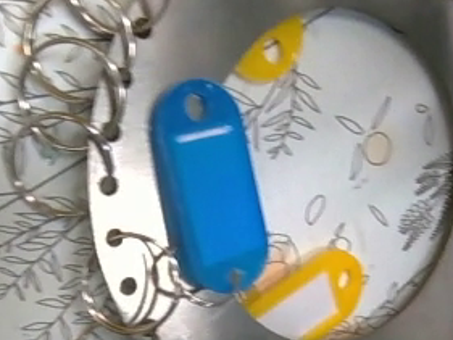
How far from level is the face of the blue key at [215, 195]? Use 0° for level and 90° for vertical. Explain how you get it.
Normal (right, down, forward): (0.49, -0.10, -0.86)
Up: (0.44, 0.00, -0.90)
Result: 6°
